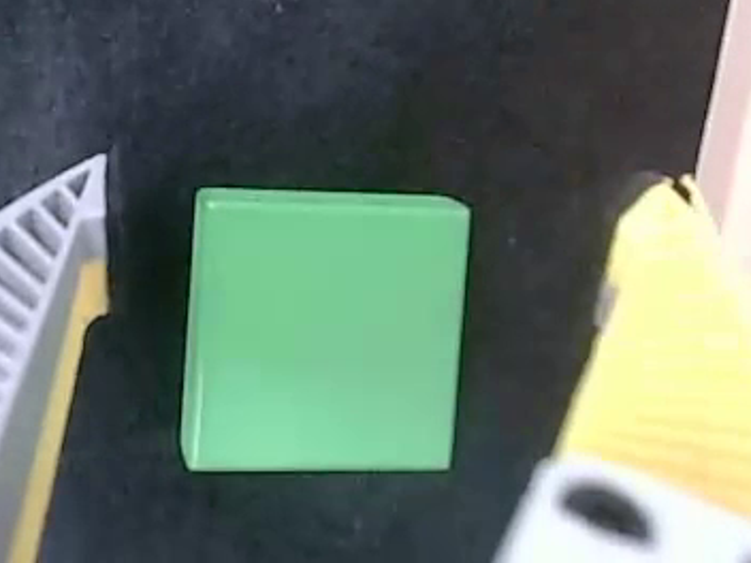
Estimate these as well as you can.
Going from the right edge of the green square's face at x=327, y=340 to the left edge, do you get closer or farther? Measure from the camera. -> Closer.
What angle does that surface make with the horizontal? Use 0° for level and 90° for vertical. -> 3°.
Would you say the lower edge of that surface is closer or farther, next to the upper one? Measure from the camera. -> Farther.
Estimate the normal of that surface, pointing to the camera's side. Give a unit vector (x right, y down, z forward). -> (0.20, 0.29, -0.94)
